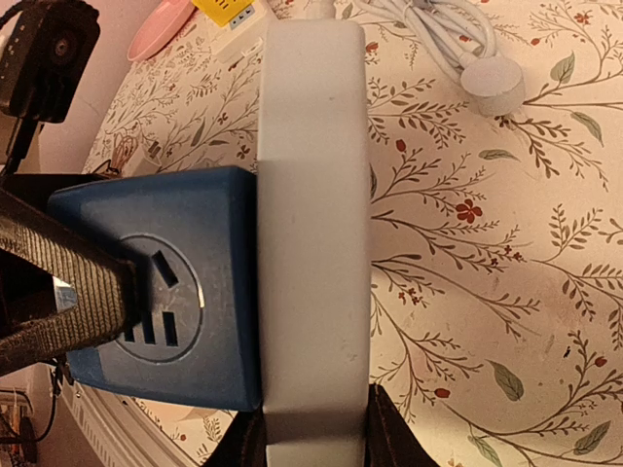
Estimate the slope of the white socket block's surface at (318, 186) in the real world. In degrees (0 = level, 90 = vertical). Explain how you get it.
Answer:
Normal (right, down, forward): [-0.04, -0.03, -1.00]
Up: [-0.51, -0.27, -0.82]
Result: 32°
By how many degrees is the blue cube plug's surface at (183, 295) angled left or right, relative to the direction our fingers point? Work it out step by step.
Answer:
Normal (right, down, forward): [-0.08, 0.04, -1.00]
Fingers: [0.00, -0.43, 0.90]
Result: 4° left
